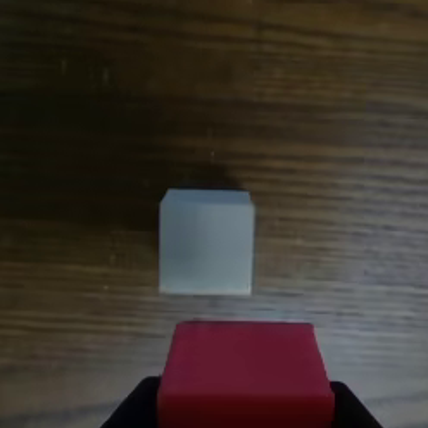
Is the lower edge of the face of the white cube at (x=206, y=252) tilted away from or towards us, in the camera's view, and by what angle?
15° away from us
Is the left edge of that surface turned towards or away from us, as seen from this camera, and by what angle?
4° away from us
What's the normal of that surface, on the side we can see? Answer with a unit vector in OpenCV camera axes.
[-0.05, 0.18, -0.98]
